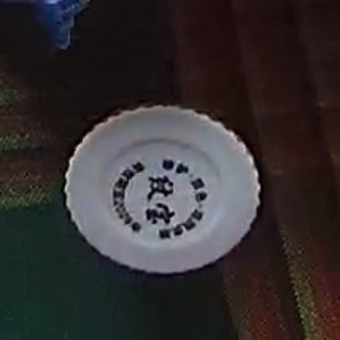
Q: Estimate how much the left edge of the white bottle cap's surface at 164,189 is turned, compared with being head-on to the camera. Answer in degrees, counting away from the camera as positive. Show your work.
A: Normal (right, down, forward): [-0.01, 0.10, -0.99]
Result: 1
